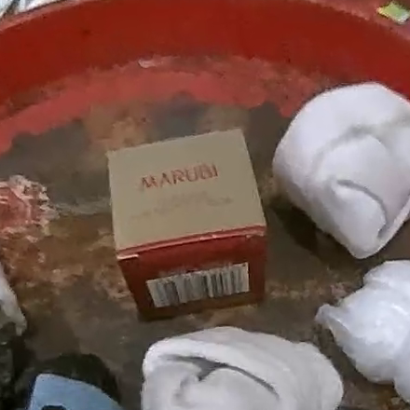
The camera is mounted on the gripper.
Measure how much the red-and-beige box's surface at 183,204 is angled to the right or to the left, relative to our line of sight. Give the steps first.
Normal (right, down, forward): (-0.08, -0.57, -0.82)
Result: To the left by 8 degrees.

